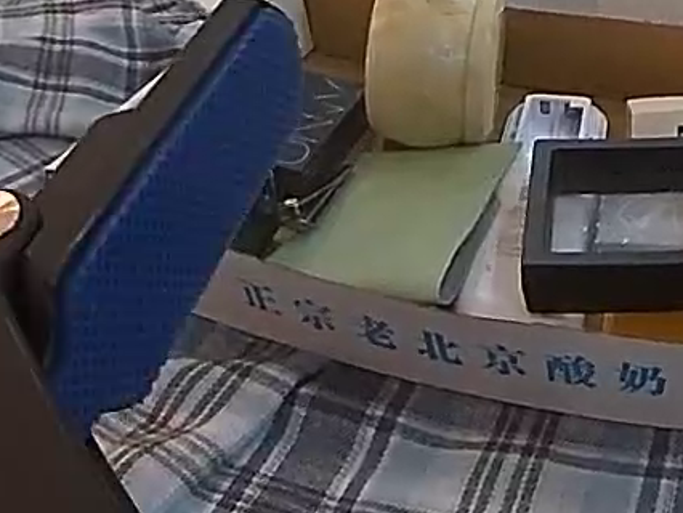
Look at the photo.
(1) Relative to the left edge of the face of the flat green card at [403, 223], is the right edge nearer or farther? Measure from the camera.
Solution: Nearer
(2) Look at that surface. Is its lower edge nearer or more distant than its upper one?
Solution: Nearer
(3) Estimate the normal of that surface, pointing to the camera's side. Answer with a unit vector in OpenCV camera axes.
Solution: [-0.31, -0.82, -0.49]
